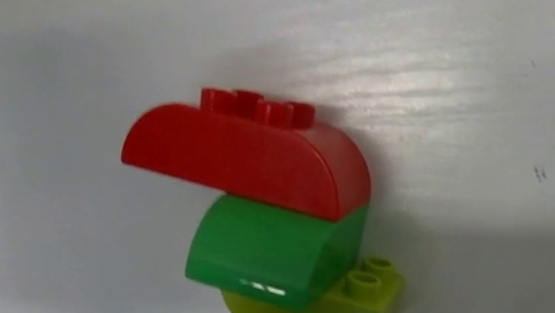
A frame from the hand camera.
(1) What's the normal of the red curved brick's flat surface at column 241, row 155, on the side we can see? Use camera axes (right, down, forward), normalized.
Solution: (-0.40, -0.03, -0.92)
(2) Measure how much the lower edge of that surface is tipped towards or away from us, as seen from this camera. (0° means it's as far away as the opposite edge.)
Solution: 2° towards
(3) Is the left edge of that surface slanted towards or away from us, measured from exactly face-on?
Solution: away
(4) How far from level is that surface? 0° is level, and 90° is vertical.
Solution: 7°
